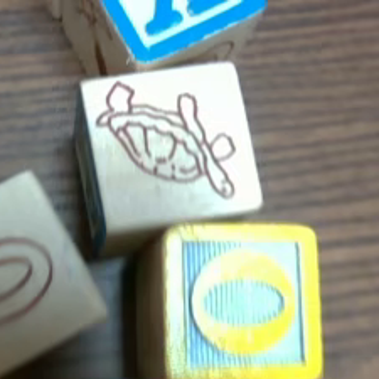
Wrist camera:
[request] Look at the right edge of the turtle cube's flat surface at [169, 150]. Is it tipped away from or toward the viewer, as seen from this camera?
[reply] away
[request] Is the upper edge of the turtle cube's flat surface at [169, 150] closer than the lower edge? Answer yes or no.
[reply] no
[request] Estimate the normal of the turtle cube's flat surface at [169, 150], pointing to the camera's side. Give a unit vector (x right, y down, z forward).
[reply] (0.22, -0.29, -0.93)
